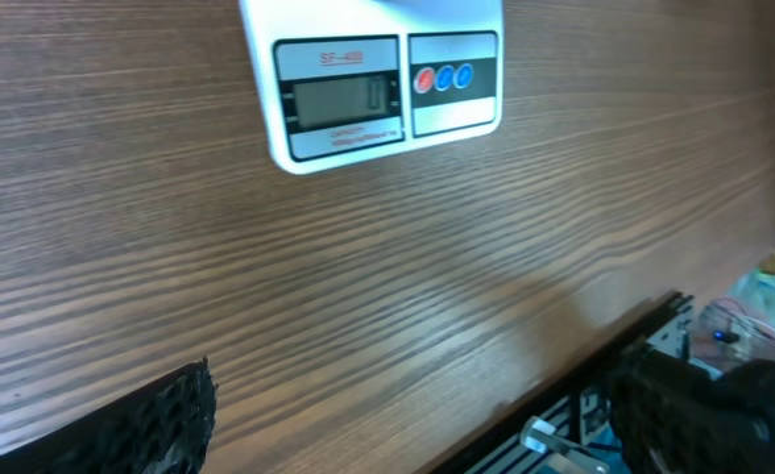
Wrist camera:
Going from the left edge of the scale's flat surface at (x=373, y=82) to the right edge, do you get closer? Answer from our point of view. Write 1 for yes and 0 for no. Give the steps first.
Normal (right, down, forward): (0.54, 0.30, -0.79)
Result: 0
